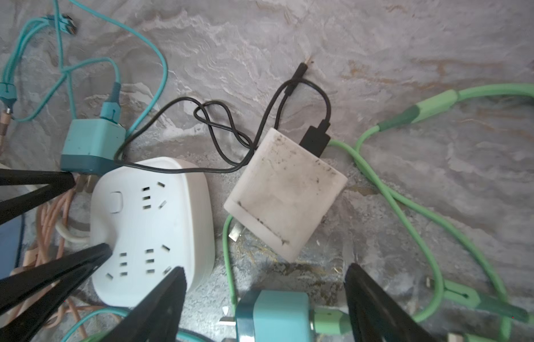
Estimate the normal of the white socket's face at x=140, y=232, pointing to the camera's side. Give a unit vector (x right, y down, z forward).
(-0.25, -0.11, -0.96)
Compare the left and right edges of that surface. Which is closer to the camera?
Right.
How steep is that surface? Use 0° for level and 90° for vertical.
1 deg.
